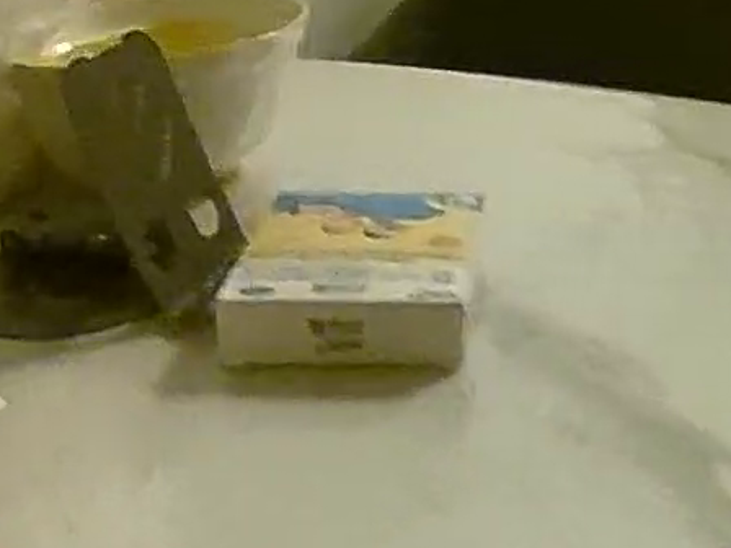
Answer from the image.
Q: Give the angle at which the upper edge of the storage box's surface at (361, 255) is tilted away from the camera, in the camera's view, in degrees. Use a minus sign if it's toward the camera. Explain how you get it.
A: Normal (right, down, forward): [-0.05, -0.90, -0.43]
Result: 66
